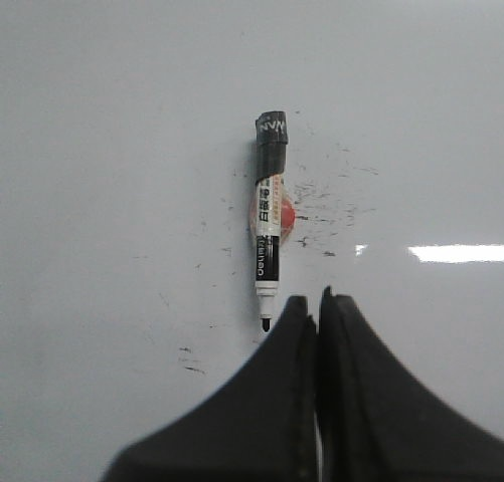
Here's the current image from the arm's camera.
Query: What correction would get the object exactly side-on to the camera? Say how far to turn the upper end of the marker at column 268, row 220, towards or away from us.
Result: turn it 6° towards us
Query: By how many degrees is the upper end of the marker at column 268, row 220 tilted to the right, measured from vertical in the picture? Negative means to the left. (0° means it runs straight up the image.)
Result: 2
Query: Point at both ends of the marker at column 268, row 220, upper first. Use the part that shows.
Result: column 271, row 111 and column 265, row 330
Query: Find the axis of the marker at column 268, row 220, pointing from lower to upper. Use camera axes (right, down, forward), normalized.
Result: [0.03, -1.00, 0.06]
